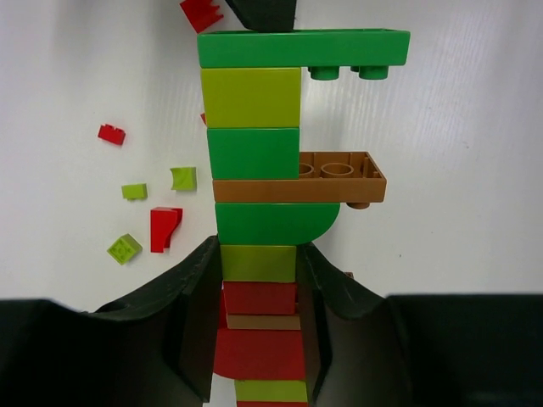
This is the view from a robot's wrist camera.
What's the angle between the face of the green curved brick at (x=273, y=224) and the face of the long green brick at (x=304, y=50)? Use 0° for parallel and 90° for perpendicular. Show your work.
Normal (right, down, forward): [-0.05, 0.48, -0.88]
Other normal: [-0.06, 0.47, -0.88]
Result: 1 degree
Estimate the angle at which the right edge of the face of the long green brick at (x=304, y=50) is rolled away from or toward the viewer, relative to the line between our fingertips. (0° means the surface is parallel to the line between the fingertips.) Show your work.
Normal (right, down, forward): [-0.06, 0.47, -0.88]
Line between the fingertips: [1.00, -0.01, -0.01]
Result: Toward by 3 degrees
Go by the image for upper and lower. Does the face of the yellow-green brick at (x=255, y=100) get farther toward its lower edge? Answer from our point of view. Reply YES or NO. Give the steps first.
Normal (right, down, forward): [-0.04, 0.50, -0.86]
Result: YES
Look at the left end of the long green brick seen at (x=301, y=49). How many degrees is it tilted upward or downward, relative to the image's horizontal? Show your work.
Ends: left (x=198, y=52); right (x=408, y=47)
Result: Down by 1 degree
